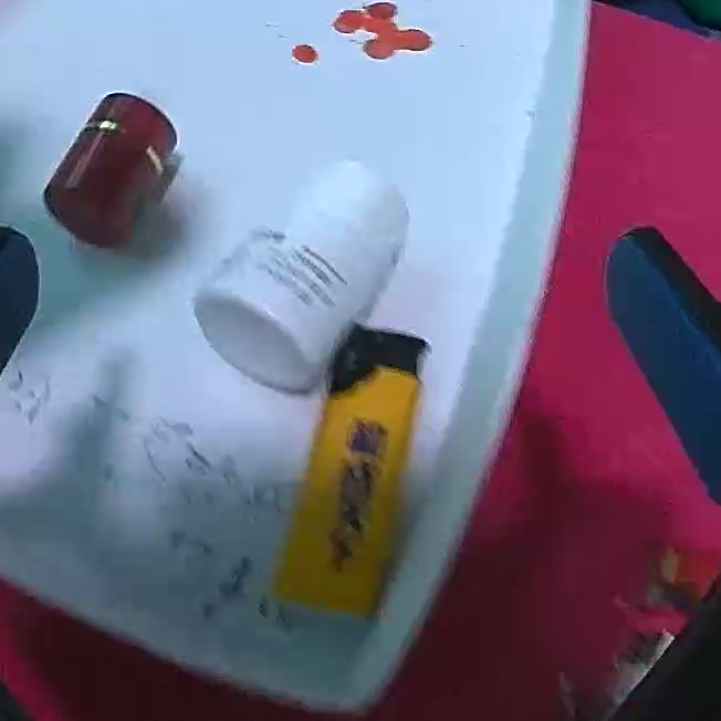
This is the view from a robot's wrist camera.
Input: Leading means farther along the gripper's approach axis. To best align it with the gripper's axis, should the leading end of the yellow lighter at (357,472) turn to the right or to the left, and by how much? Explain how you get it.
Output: Ends: upper (387,329); lower (322,612)
Axis, lower to upper (right, down, forward): [0.19, -0.90, 0.39]
Fingers: [-0.05, -0.68, 0.74]
Result: turn it to the left by 14 degrees
